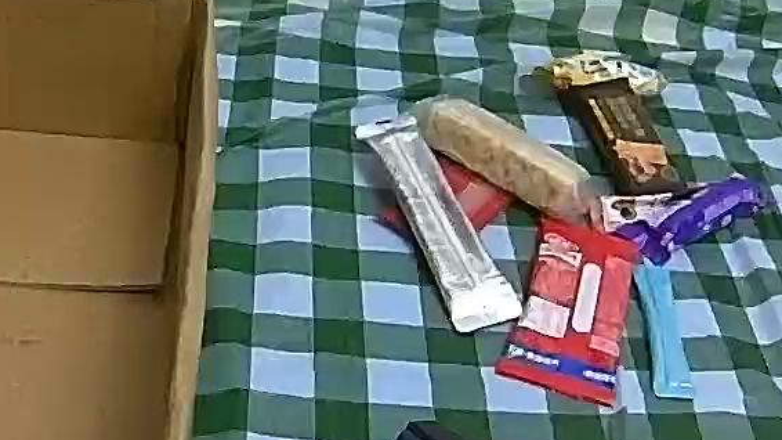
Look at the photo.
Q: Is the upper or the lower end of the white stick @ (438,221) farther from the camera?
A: upper
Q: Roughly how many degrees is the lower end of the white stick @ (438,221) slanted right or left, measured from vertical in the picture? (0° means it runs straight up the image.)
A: 26 degrees right
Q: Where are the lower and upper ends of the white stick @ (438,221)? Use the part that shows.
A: (491,332) and (381,111)
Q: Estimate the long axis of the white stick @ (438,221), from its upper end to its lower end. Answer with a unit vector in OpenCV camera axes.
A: [0.35, 0.74, -0.58]
